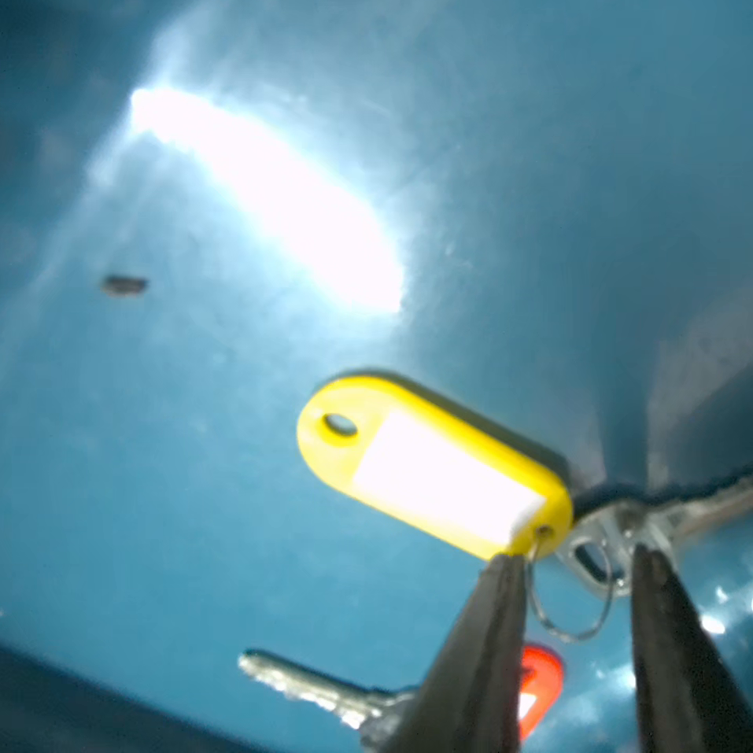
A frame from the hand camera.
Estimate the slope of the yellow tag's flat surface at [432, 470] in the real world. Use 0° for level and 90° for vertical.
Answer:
1 degree
